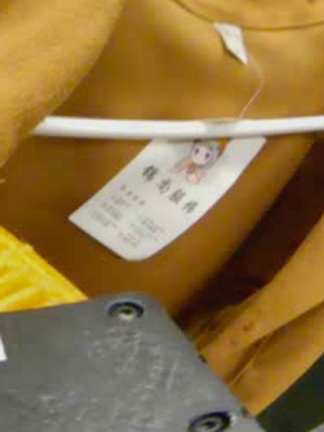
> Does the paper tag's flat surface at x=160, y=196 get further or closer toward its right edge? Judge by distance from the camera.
Further
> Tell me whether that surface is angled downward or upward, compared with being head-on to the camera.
Downward
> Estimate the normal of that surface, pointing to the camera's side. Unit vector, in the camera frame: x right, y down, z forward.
(0.45, 0.43, -0.78)
